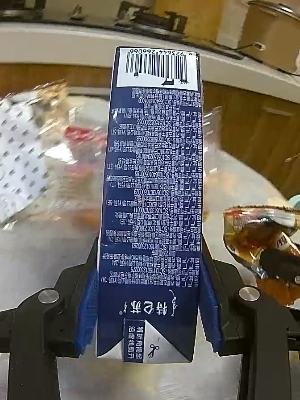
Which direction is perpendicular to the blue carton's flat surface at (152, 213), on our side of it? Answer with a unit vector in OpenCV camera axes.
x=0.02, y=-0.09, z=-1.00
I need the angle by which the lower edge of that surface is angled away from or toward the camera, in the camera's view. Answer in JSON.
{"direction": "toward", "degrees": 2}
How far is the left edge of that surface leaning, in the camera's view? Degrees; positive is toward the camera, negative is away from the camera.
2
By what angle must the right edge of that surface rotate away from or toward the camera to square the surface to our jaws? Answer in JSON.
{"turn": "toward", "degrees": 1}
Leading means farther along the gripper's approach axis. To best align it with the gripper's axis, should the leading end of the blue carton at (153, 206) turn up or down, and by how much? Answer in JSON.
{"turn": "down", "degrees": 65}
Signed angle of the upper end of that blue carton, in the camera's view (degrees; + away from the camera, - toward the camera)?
5
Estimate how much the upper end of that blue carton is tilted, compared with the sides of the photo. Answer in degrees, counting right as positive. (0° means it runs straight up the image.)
2
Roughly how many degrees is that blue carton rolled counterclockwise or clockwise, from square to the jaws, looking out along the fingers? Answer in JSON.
{"direction": "clockwise", "degrees": 2}
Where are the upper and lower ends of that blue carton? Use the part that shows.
(159, 48) and (146, 363)
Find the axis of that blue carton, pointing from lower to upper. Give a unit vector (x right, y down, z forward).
x=0.04, y=-1.00, z=0.09
